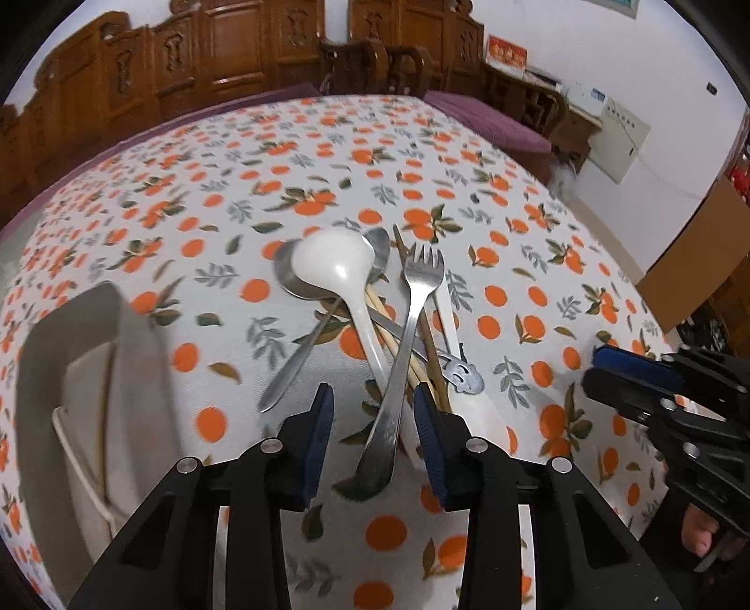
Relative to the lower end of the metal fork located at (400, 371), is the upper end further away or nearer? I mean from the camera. Further away
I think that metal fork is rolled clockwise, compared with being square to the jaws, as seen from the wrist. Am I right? Yep
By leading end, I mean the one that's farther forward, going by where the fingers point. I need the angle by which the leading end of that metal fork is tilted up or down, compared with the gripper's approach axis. Up by 50 deg
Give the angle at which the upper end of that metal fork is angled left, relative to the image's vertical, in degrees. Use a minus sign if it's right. -14
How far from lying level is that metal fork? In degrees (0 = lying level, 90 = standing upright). 8 deg
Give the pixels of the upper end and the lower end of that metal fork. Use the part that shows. (429, 247) and (367, 493)
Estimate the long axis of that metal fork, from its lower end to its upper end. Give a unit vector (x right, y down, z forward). [0.26, -0.85, 0.45]
